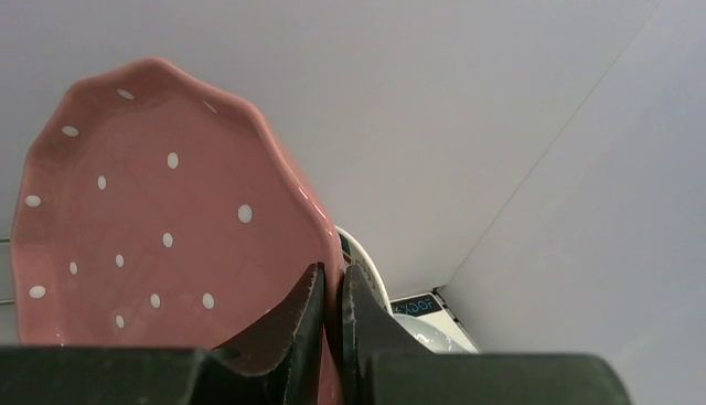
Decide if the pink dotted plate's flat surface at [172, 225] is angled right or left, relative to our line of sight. Left
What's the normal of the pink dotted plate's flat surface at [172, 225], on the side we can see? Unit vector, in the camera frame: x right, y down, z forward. x=-0.44, y=0.04, z=-0.90
